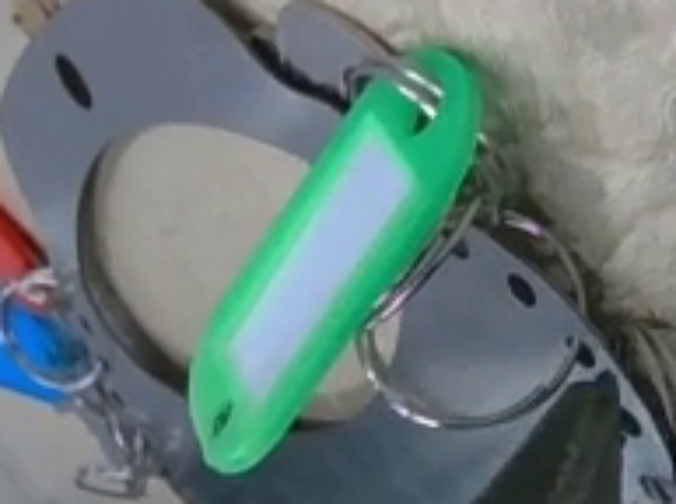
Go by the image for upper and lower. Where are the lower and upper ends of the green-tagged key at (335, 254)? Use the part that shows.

(199, 460) and (463, 59)

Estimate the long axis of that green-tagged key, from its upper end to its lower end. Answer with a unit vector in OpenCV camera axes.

(-0.51, 0.80, 0.31)

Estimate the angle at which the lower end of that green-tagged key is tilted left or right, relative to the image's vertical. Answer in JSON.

{"direction": "left", "degrees": 33}

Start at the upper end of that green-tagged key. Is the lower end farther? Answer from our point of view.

Yes.

